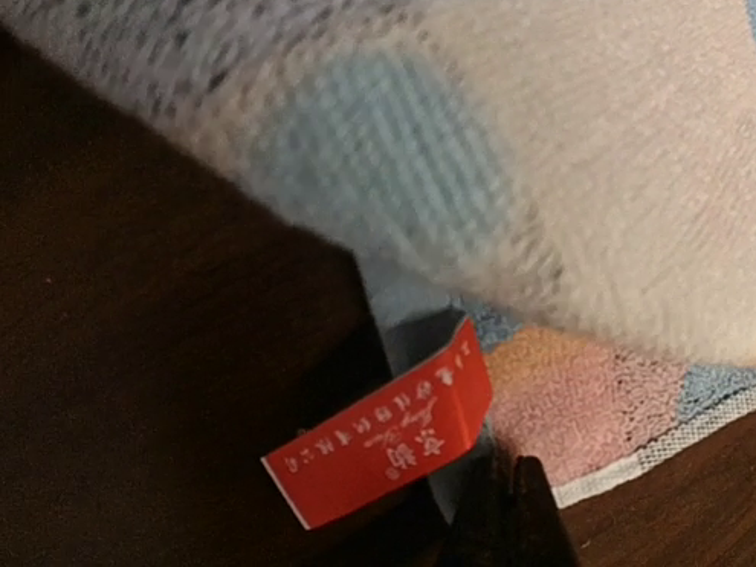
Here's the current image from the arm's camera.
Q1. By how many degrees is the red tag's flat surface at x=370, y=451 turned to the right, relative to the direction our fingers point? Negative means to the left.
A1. 13

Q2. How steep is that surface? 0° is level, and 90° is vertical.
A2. 12 degrees.

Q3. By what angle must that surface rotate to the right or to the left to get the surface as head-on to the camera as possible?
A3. Turn it 2 degrees right.

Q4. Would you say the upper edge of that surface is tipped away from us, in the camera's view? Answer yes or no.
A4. No.

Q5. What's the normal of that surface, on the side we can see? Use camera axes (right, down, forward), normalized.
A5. (-0.03, 0.26, -0.97)

